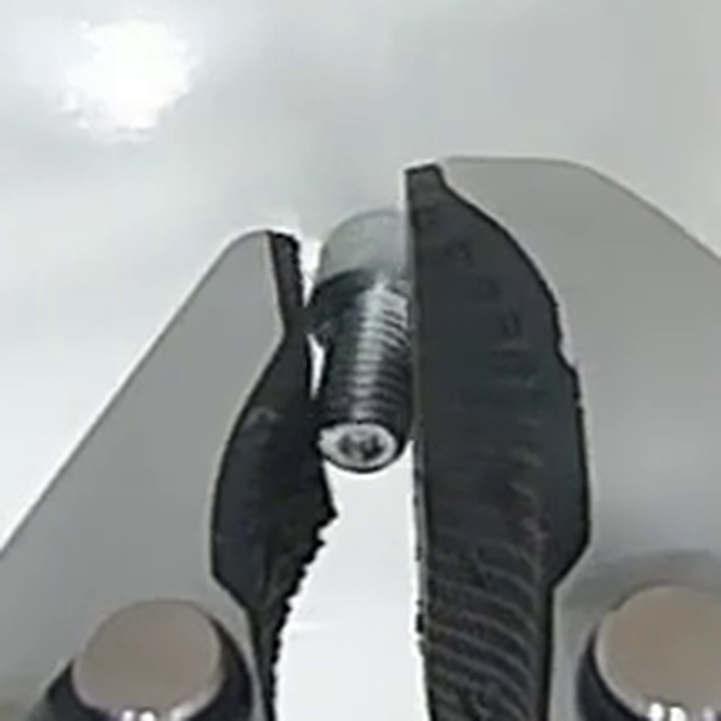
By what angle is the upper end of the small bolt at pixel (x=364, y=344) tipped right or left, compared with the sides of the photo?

right by 2°

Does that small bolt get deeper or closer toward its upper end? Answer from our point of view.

deeper

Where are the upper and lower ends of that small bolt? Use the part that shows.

(x=369, y=210) and (x=359, y=479)

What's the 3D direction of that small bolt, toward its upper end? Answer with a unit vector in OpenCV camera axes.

(0.03, -0.82, 0.57)

